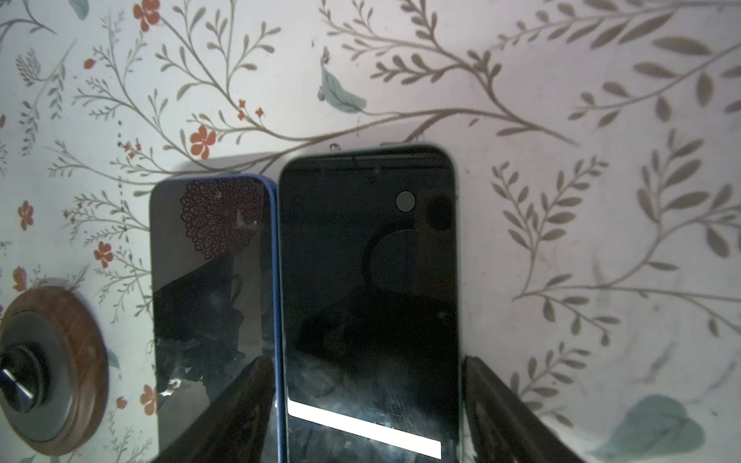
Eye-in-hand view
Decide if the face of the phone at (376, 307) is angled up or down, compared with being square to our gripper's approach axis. Up
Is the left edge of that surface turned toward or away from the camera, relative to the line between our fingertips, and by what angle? Away by 16°
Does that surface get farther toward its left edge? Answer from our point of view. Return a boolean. True
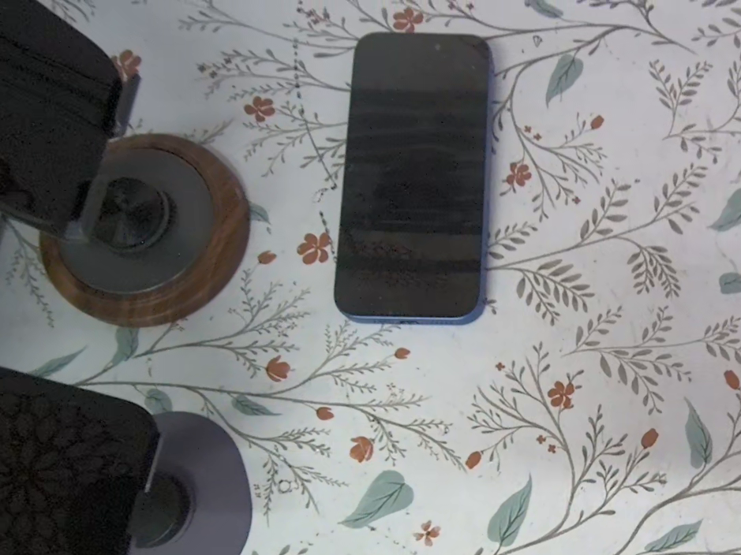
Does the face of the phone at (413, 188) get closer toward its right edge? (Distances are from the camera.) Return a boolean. True
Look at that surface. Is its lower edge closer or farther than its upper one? Closer
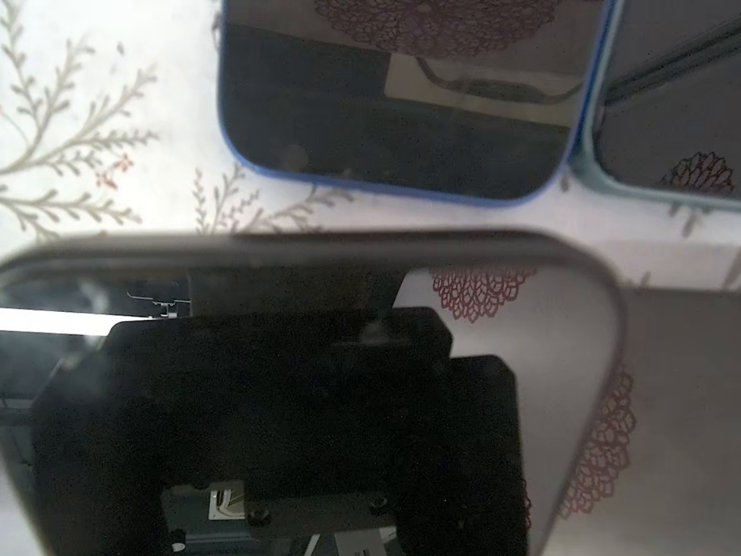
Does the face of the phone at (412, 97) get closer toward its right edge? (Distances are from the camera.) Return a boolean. False
